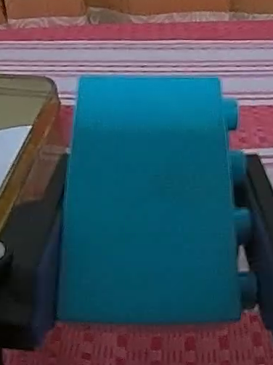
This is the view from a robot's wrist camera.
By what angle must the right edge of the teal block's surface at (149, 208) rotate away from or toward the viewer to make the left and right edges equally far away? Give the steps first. Normal (right, down, forward): [-0.04, -0.38, -0.92]
Result: turn it 1° away from the viewer
